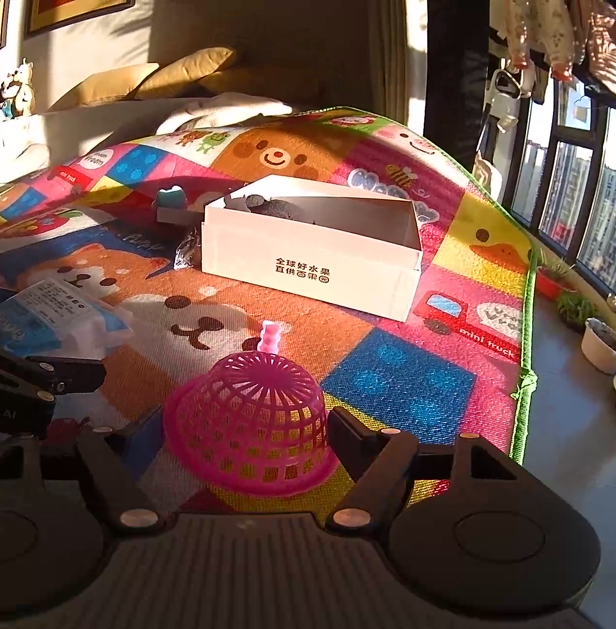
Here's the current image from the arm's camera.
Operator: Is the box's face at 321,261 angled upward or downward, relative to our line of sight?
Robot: down
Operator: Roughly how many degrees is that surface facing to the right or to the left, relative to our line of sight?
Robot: left by 12 deg
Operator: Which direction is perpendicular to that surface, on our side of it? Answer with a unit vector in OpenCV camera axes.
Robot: (-0.23, 0.46, -0.86)
